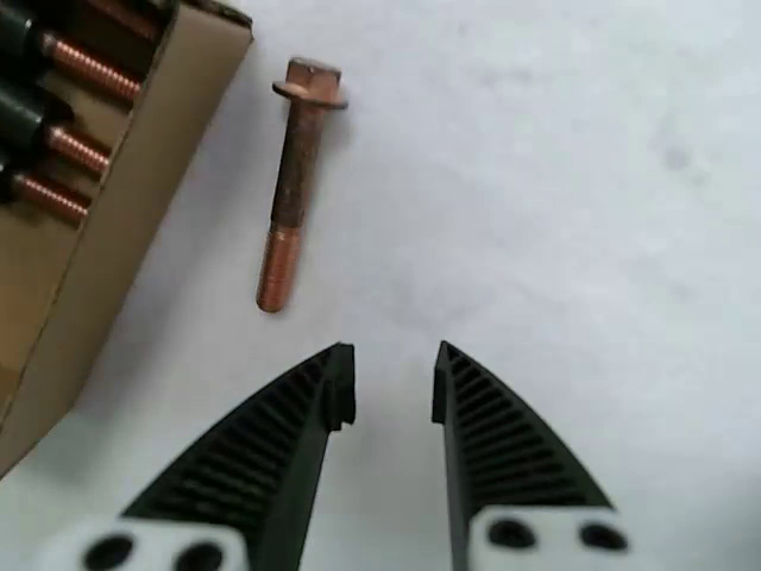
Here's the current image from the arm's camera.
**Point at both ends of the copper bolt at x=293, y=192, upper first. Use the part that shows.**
x=315, y=61 and x=272, y=313

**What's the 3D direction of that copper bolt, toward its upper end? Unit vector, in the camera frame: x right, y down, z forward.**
(0.23, -0.89, -0.38)

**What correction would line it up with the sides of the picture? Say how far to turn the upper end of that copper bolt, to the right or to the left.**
Turn it 10° to the left.

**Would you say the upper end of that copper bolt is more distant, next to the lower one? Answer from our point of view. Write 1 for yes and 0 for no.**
0

